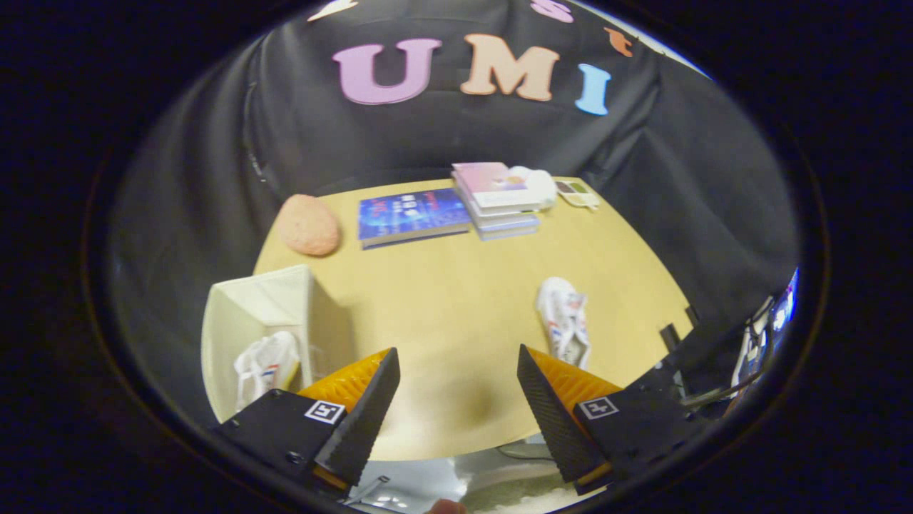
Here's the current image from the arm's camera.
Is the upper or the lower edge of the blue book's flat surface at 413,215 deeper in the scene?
Upper.
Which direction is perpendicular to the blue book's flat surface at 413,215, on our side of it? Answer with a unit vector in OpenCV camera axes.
x=0.06, y=-0.62, z=-0.79
